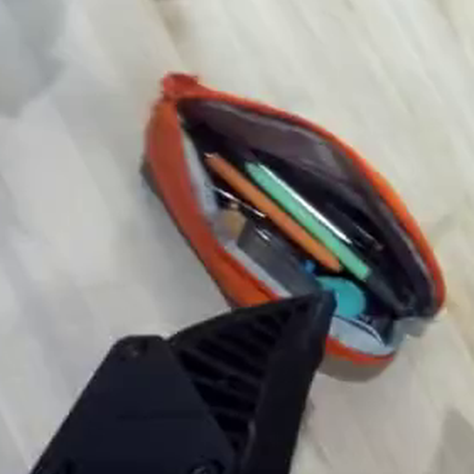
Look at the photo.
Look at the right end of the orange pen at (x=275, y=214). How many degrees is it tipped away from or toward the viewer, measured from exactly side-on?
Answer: Toward by 9°
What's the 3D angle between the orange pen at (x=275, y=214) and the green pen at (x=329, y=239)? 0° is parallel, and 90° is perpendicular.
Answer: 5°
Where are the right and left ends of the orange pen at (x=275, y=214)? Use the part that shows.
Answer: (x=339, y=270) and (x=206, y=154)
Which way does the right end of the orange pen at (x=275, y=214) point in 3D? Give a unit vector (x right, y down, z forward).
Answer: x=0.73, y=0.67, z=-0.17
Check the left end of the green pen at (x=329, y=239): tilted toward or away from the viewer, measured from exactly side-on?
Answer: Away
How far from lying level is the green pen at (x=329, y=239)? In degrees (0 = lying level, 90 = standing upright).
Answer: 4°
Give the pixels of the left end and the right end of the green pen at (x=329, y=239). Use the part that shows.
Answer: (x=248, y=162) and (x=405, y=311)
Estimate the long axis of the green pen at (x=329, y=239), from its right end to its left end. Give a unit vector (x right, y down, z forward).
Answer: x=-0.68, y=-0.69, z=0.25
